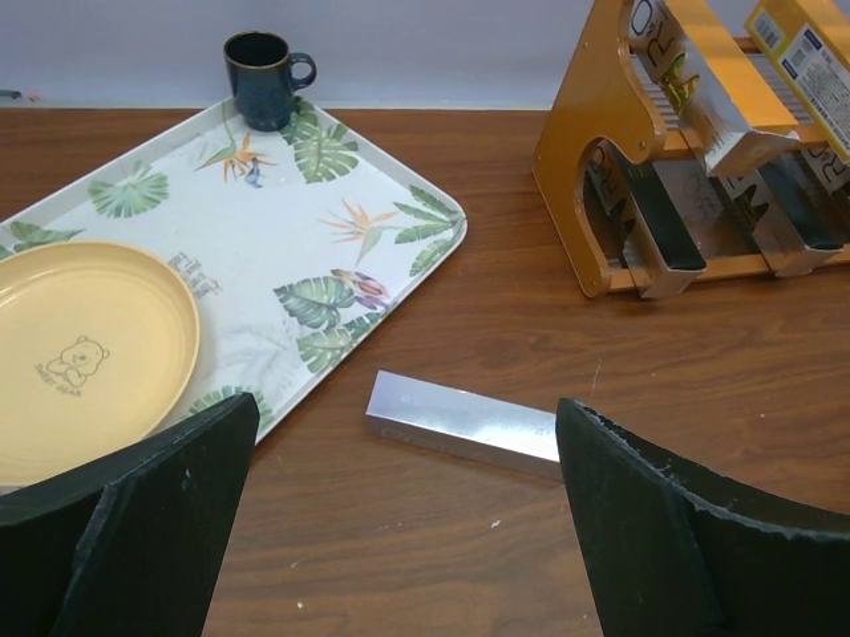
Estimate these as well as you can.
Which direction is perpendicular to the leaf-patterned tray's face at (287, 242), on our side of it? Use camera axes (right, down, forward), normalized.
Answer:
[0.13, -0.51, -0.85]
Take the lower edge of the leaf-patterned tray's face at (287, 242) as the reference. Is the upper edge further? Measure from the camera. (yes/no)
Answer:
Yes
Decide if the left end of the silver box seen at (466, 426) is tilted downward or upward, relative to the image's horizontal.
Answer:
Up
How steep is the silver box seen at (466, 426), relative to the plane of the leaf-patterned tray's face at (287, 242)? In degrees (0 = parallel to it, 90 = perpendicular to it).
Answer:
1°
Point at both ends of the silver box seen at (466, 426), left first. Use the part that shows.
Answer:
(369, 402) and (567, 451)
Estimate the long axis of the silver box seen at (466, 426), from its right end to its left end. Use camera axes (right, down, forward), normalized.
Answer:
[-0.97, -0.24, 0.01]
